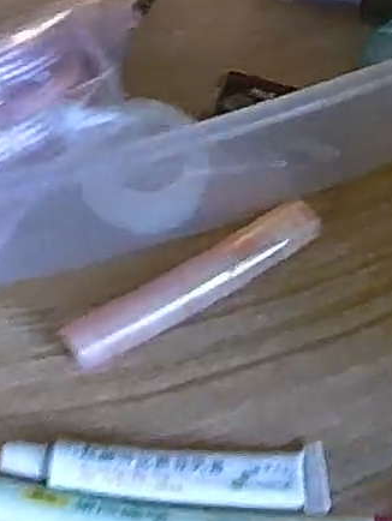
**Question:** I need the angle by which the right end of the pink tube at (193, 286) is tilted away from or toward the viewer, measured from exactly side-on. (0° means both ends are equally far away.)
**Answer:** away from the viewer by 12 deg

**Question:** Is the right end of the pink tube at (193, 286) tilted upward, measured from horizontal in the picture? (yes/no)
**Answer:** yes

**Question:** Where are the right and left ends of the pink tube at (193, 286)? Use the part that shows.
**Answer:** (315, 212) and (67, 353)

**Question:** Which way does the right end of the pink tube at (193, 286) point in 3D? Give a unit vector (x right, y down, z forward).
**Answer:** x=0.83, y=-0.50, z=0.23

